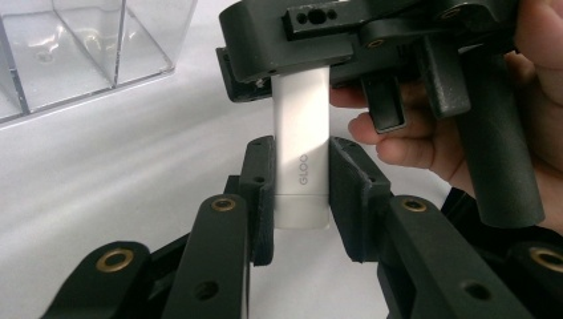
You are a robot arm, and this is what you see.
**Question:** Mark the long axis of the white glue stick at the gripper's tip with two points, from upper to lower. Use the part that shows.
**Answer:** (301, 67) and (304, 228)

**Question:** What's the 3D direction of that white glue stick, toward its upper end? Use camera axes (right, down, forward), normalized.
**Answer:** [-0.02, -1.00, -0.06]

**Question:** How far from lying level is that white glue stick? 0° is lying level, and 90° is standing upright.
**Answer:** 29 degrees

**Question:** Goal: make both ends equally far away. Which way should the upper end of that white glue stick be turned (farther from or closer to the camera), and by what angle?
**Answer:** Turn it 2 degrees farther from the camera

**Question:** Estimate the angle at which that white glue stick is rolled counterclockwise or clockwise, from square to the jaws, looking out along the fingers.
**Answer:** 1 degree CCW

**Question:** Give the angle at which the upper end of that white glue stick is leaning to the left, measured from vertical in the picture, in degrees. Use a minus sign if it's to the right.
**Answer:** 1

